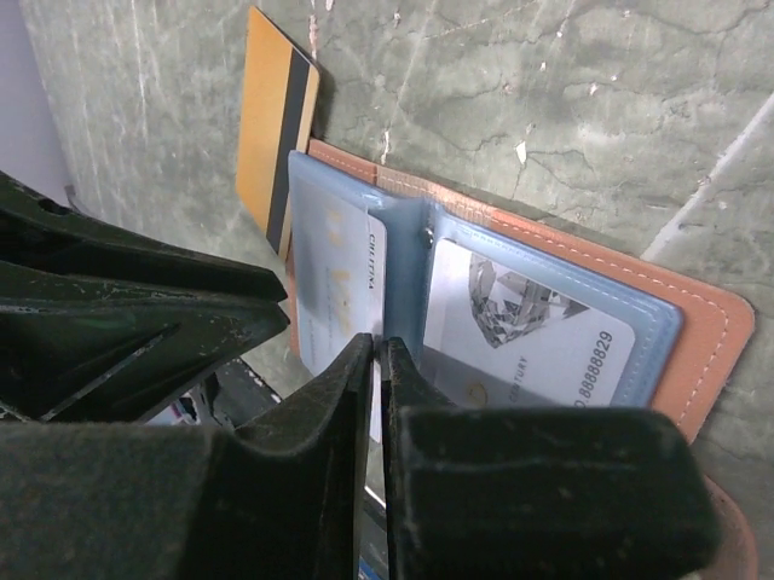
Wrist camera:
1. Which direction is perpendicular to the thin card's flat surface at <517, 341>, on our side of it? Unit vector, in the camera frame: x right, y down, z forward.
[-0.69, 0.31, -0.65]
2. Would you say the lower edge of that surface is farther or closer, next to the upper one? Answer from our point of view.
farther
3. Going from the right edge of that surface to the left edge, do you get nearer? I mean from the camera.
no
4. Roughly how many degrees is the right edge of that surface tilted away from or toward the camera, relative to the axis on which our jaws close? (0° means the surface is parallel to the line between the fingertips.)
43 deg toward
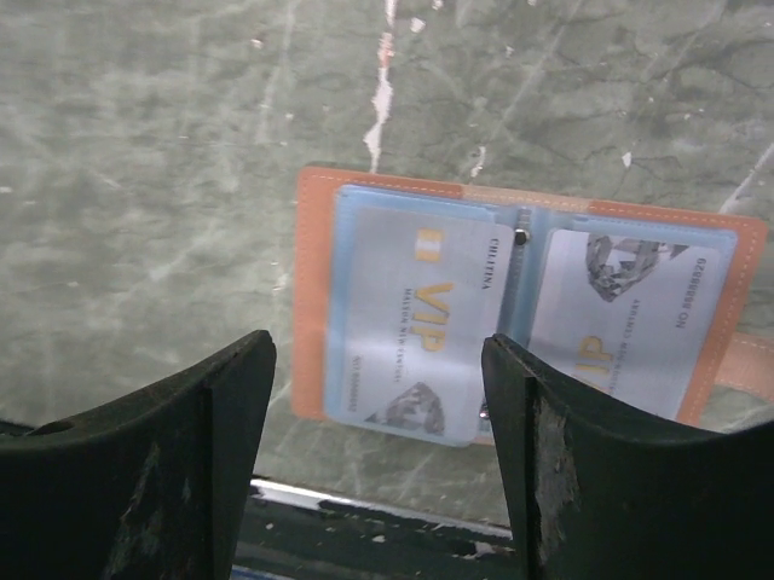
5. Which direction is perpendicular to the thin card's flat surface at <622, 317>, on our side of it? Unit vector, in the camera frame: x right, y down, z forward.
[-0.08, 0.31, -0.95]
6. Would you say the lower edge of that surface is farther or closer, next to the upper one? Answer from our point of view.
farther
